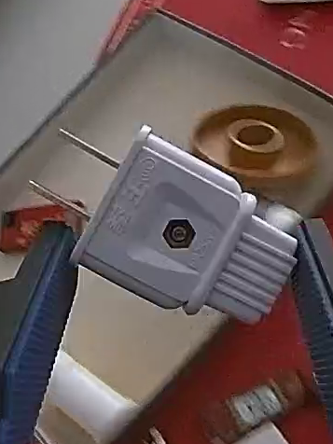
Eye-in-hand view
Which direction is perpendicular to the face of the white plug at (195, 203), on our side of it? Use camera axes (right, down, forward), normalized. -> x=0.03, y=0.09, z=-1.00
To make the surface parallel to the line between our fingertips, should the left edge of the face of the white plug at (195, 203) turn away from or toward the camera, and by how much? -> Turn it away from the camera by 3°
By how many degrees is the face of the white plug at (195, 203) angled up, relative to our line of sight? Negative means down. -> -3
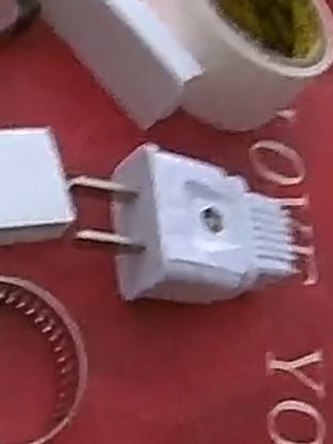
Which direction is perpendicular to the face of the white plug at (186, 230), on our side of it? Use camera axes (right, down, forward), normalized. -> x=0.59, y=-0.37, z=-0.72
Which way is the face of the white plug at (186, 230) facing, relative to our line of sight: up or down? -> Up
